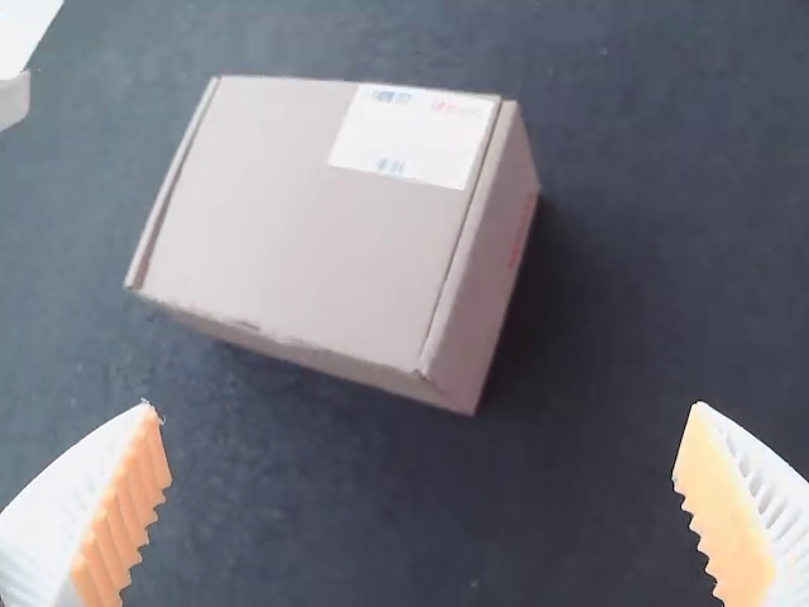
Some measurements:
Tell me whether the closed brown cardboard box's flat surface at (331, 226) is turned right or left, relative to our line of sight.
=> Left
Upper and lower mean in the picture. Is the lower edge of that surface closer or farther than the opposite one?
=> Closer
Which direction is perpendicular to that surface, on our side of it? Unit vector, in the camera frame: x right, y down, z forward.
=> x=-0.29, y=-0.31, z=-0.91
